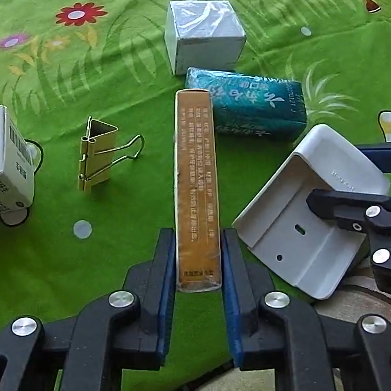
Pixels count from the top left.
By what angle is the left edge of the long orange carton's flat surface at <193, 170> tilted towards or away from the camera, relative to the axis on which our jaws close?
away from the camera by 1°
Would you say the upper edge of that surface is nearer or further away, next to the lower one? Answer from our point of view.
further away
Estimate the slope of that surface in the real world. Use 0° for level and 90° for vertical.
8°
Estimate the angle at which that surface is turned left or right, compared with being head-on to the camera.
left by 1°
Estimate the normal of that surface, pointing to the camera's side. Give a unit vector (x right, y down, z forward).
(0.00, -0.31, -0.95)
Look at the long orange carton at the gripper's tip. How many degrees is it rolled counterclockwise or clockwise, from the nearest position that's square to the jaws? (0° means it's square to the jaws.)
counterclockwise by 1°
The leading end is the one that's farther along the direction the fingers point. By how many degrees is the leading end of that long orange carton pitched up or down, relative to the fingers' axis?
up by 48°
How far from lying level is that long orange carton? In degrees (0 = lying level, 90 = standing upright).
2°
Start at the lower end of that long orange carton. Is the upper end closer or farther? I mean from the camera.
farther
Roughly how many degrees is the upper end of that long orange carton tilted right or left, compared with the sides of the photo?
left by 1°
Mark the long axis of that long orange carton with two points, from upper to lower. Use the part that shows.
<194, 88> and <198, 292>
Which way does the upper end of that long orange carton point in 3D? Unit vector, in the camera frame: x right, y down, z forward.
(-0.02, -0.95, 0.32)
